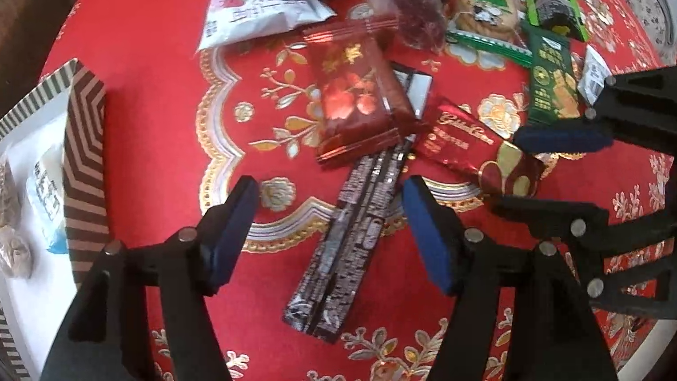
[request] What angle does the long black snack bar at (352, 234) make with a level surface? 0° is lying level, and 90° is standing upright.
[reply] 0°
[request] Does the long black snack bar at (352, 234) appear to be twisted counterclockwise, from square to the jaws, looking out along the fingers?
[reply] no
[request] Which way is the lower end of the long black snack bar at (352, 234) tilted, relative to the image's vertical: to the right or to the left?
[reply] to the left
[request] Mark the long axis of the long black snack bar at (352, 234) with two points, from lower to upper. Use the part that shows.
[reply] (305, 333) and (391, 131)
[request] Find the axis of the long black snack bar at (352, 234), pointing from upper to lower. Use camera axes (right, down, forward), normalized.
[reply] x=-0.38, y=0.91, z=-0.15
